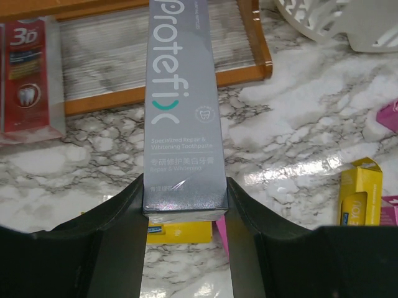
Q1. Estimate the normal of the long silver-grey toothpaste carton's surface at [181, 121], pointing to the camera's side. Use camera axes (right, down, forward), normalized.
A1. x=0.05, y=-0.41, z=-0.91

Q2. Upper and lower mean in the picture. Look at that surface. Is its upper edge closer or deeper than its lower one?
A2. deeper

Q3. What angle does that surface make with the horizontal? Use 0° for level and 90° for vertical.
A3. 11 degrees

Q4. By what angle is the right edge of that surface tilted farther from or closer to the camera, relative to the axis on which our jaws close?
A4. farther by 3 degrees

